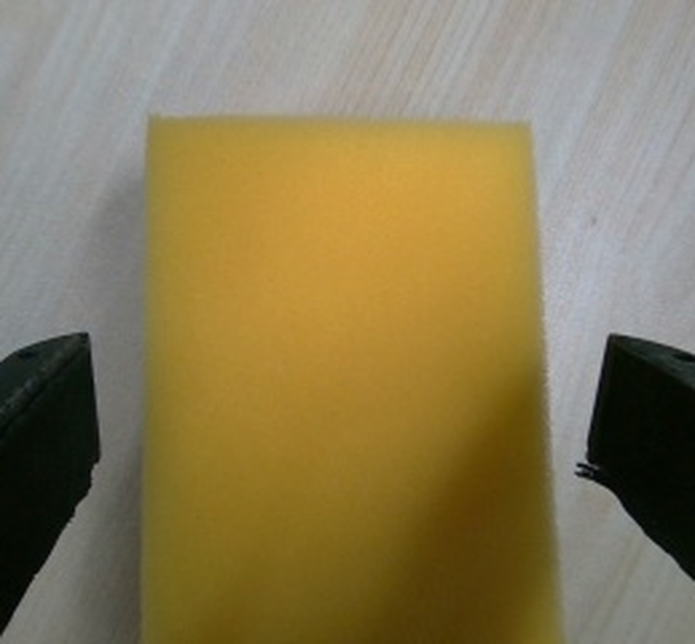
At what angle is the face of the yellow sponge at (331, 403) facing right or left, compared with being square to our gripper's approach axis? 5 degrees right
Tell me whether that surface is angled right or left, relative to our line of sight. right
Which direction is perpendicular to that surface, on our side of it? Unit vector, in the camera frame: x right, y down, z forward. x=0.18, y=-0.09, z=-0.98
